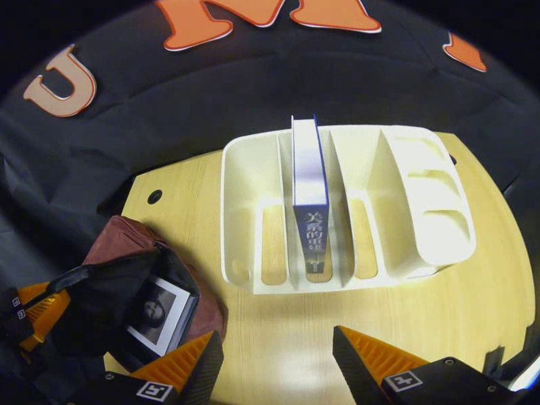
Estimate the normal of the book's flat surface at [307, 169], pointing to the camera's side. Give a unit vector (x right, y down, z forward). x=-0.23, y=-0.59, z=-0.77
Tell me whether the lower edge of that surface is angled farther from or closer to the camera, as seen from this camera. Closer.
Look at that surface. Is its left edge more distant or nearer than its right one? More distant.
